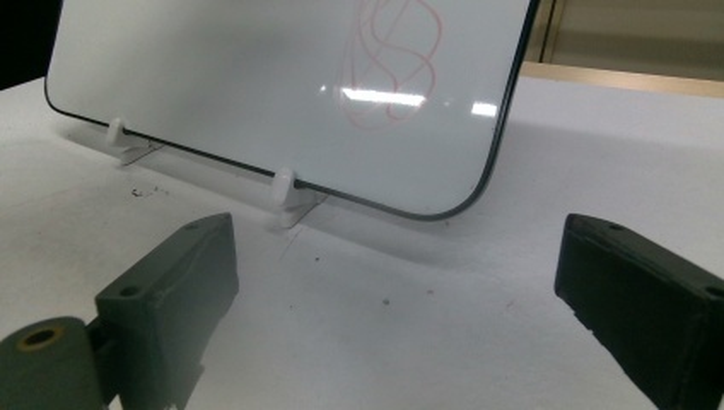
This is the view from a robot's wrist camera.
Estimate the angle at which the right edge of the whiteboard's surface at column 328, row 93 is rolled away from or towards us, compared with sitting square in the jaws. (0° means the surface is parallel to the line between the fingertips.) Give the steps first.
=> Normal (right, down, forward): (-0.41, -0.05, -0.91)
Line between the fingertips: (1.00, 0.01, 0.01)
Result: 25 degrees towards
